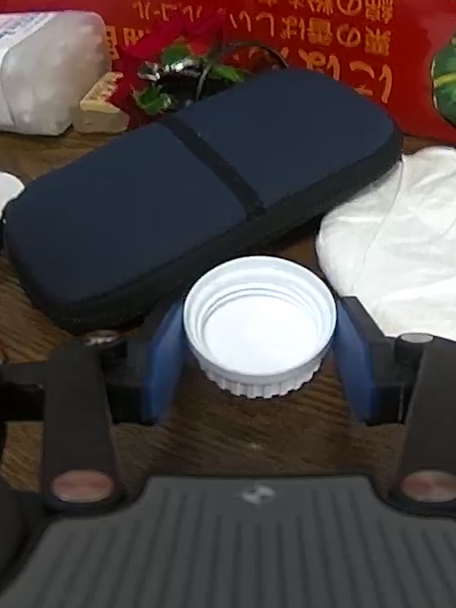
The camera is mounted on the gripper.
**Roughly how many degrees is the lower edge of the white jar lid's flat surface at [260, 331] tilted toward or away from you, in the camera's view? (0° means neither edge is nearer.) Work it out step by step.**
Normal (right, down, forward): [-0.02, -0.56, -0.83]
Result: 32 degrees toward.

